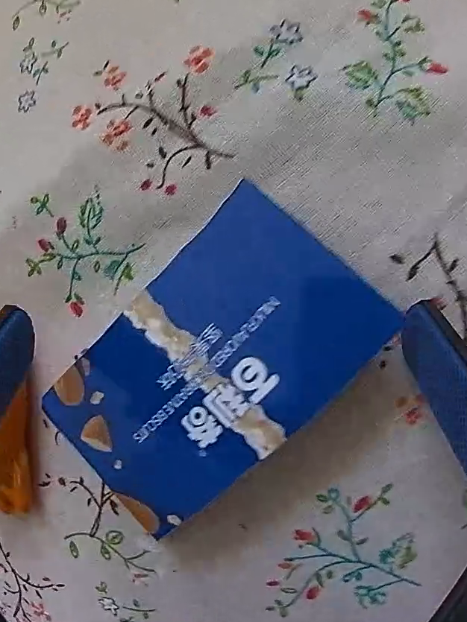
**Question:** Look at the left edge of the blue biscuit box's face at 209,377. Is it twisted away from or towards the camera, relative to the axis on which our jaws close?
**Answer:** Away

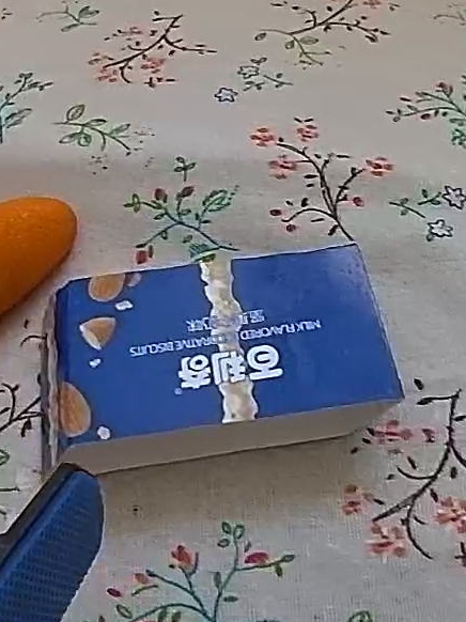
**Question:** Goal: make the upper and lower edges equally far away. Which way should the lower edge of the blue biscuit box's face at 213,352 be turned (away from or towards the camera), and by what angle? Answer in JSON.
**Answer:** {"turn": "away", "degrees": 32}

